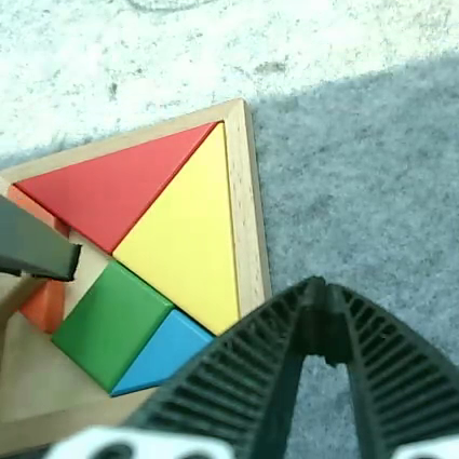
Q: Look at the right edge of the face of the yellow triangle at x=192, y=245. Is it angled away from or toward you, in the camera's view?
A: toward me
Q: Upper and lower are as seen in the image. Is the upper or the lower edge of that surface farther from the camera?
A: the upper edge
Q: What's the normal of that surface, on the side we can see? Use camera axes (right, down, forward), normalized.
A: (-0.42, -0.37, -0.83)
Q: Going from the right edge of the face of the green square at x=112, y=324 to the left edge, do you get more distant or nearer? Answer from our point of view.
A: more distant
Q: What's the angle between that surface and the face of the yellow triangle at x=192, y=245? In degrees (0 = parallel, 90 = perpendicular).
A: 2°
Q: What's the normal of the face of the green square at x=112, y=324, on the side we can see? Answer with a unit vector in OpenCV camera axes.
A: (-0.44, -0.34, -0.83)
